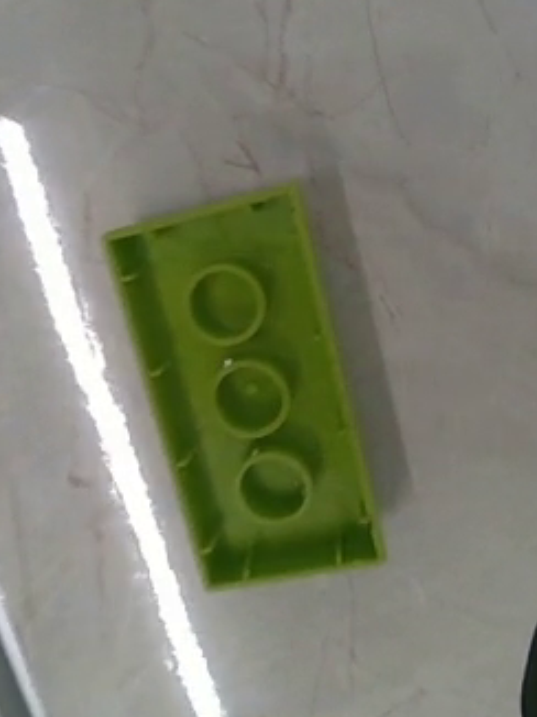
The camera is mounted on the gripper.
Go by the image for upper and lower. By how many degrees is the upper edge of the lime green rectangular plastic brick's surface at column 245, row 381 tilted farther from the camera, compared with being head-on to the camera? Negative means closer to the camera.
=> -18
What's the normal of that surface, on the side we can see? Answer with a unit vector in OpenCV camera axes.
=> [-0.04, 0.28, -0.96]
